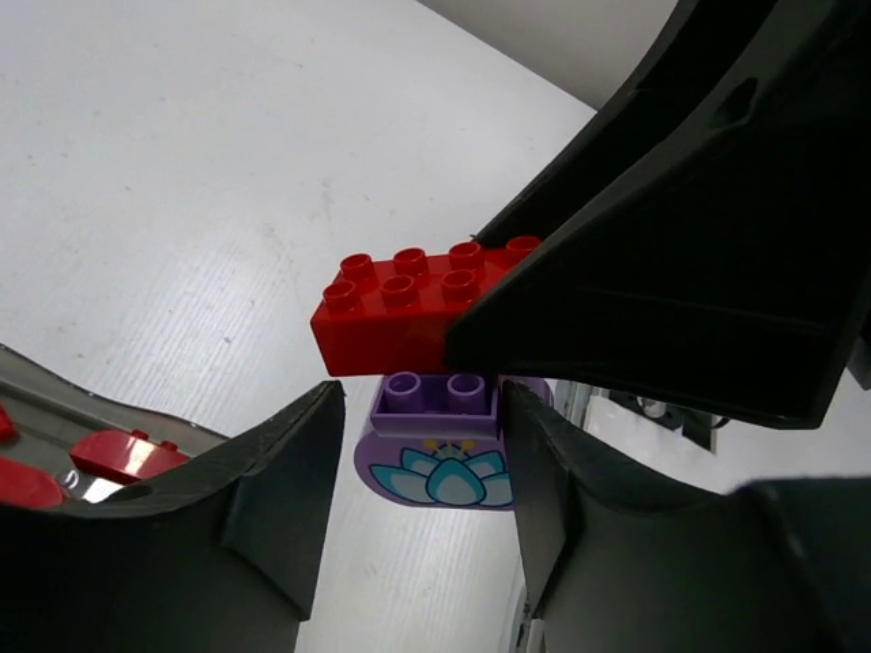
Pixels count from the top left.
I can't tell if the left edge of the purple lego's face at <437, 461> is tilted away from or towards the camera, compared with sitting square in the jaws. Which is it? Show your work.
Normal (right, down, forward): x=-0.20, y=0.61, z=-0.76
Line between the fingertips: x=1.00, y=-0.01, z=-0.01
Result: Away
